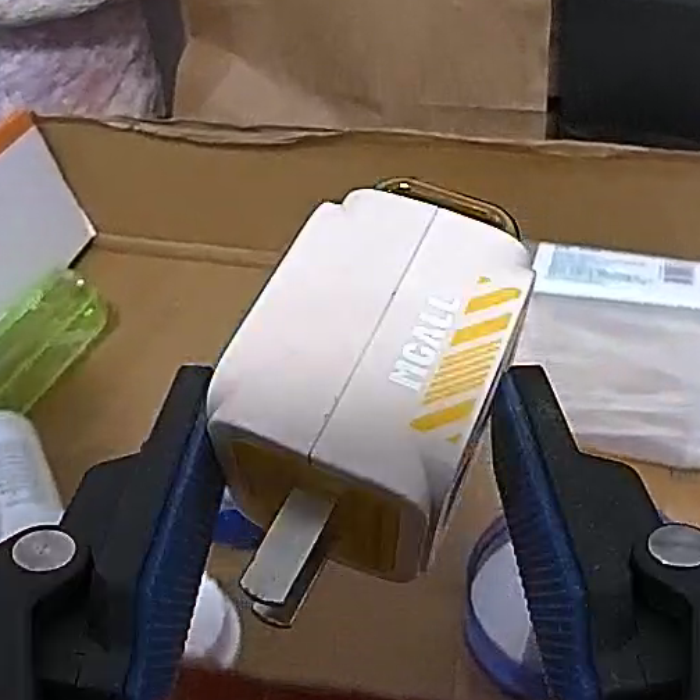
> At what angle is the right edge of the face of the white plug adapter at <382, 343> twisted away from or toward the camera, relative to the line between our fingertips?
1 degree toward the camera
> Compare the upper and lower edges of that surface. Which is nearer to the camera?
the lower edge
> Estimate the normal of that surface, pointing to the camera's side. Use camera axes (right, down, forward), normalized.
x=-0.02, y=-0.45, z=-0.89
